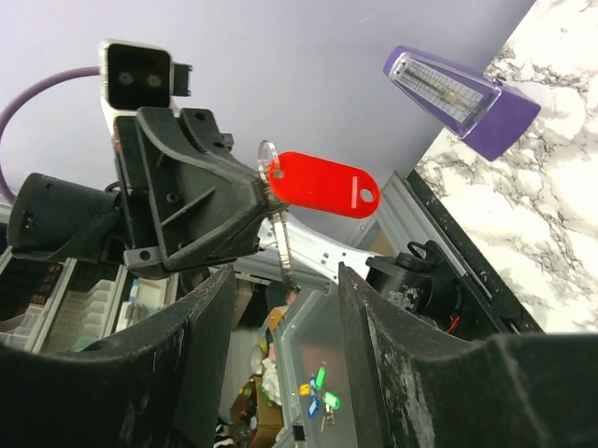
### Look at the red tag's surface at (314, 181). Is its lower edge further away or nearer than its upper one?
nearer

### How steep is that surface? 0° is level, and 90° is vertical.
61 degrees

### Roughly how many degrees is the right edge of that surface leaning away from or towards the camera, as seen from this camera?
0 degrees

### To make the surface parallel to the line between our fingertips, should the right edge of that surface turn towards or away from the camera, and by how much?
turn it 1 degree away from the camera

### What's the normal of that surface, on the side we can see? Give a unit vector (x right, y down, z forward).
(-0.03, -0.28, -0.96)

